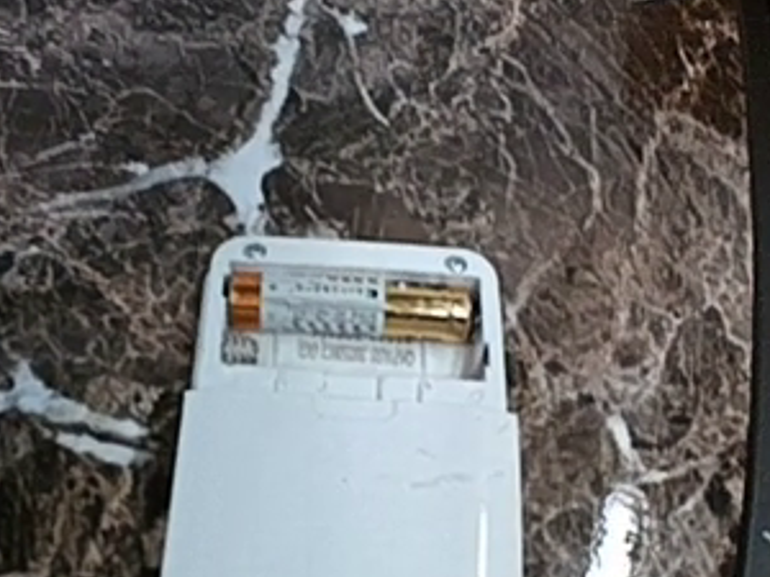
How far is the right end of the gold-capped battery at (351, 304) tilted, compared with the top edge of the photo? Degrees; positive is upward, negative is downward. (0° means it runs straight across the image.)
-3
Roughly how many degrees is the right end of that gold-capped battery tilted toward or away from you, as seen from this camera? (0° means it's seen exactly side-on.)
away by 2 degrees
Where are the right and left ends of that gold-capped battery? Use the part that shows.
(476, 313) and (226, 298)
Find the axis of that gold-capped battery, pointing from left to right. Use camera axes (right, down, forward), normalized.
[1.00, 0.05, 0.07]
